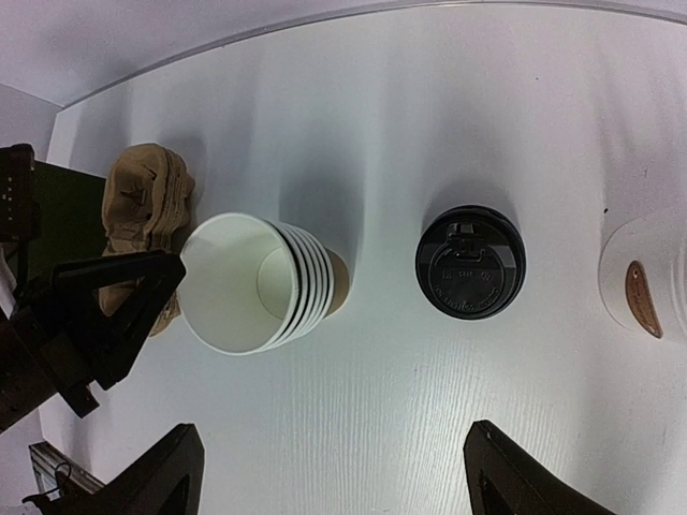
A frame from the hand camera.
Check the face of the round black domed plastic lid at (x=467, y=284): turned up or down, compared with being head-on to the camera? down
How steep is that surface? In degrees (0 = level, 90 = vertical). 17 degrees
